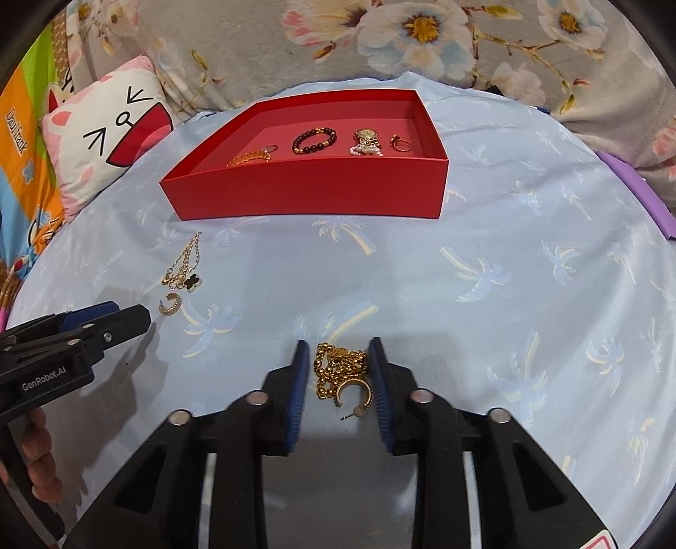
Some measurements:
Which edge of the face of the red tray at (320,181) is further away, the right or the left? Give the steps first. Normal (right, down, forward): [-0.15, 0.79, -0.60]
Result: The left edge.
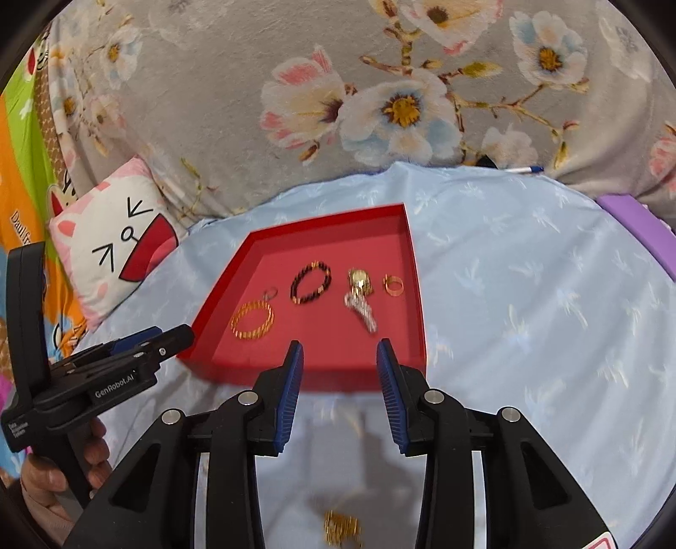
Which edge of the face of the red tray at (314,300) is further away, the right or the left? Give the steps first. Normal (right, down, forward): [-0.25, -0.74, -0.62]
Result: The left edge.
